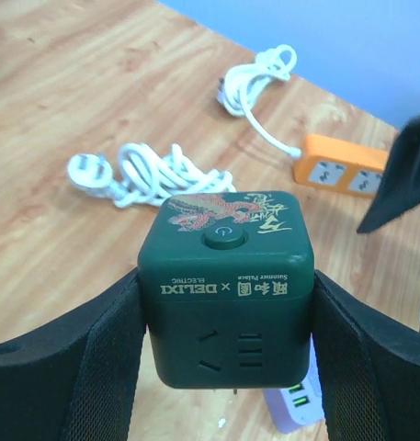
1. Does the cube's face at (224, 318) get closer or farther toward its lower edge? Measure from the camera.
farther
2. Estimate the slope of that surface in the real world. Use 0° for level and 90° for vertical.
66 degrees
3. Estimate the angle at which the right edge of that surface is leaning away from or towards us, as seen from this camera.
towards us by 4 degrees
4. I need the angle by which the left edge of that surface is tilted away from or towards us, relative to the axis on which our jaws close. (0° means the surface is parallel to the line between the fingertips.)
away from us by 1 degree
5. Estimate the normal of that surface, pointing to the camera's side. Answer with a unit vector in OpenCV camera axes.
(-0.09, 0.46, -0.89)
